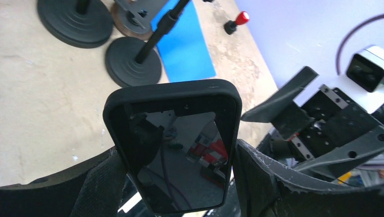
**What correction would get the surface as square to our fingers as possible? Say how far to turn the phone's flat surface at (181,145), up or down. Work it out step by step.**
Normal (right, down, forward): (0.09, 0.58, -0.81)
Fingers: (0.01, -0.73, 0.68)
Result: turn it down by 12 deg

